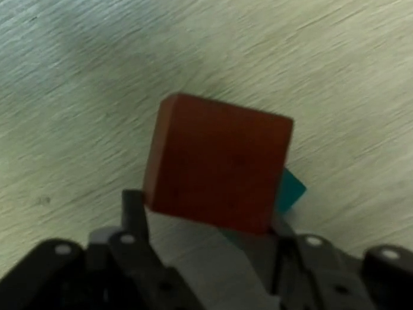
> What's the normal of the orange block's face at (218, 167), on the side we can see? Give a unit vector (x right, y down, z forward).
(0.11, 0.00, -0.99)
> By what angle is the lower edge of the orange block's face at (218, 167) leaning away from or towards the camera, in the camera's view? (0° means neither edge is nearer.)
2° away from the camera
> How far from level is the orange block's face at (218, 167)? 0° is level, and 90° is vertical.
10°
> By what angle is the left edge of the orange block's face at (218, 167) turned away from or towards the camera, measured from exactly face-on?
8° towards the camera
